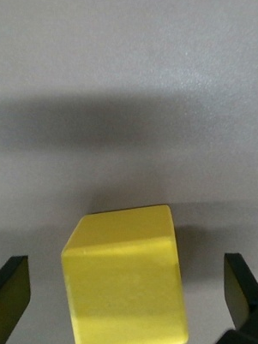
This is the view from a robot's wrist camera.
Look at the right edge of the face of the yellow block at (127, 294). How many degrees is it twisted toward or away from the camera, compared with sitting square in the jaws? 1° toward.
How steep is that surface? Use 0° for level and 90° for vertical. 3°.
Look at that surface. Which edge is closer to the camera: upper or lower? Upper.
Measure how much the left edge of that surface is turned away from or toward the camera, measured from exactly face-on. 4° away.
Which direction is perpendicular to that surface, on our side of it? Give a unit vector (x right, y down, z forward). x=-0.06, y=0.16, z=-0.98
